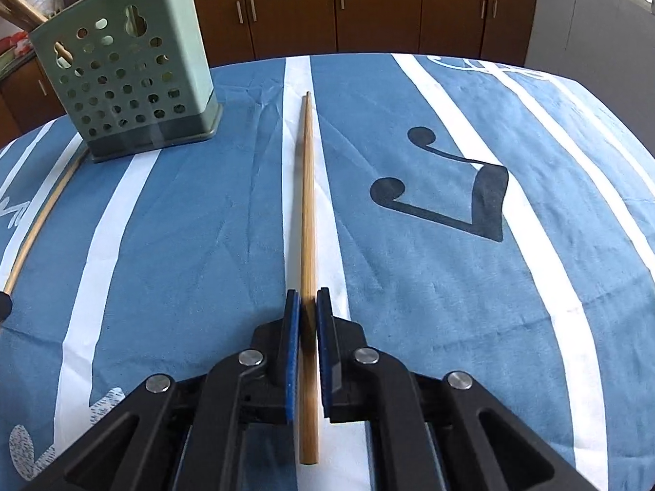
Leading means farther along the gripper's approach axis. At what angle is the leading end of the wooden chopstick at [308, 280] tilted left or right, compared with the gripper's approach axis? 0 degrees
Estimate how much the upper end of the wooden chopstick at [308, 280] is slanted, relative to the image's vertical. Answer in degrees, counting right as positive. 0
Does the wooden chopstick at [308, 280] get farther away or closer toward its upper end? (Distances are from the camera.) farther away
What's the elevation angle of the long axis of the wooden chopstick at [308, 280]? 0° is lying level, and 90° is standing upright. 1 degree
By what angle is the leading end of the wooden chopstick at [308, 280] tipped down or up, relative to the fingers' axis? up by 35 degrees
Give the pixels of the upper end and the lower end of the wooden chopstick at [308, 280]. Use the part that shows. [307, 92] and [309, 464]
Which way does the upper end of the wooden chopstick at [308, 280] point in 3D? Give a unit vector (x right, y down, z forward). x=-0.04, y=-0.81, z=0.58
